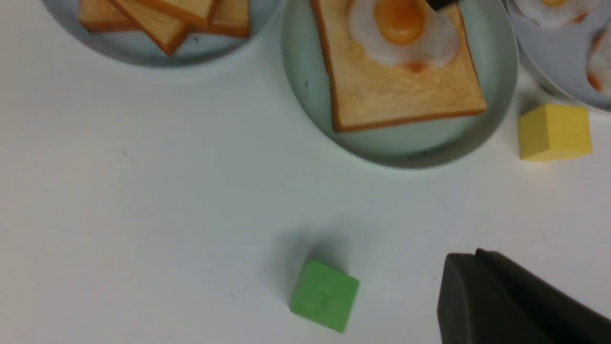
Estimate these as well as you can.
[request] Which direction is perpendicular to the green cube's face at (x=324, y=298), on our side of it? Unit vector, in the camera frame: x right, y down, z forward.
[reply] x=0.13, y=-0.21, z=-0.97
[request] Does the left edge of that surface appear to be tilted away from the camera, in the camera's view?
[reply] no
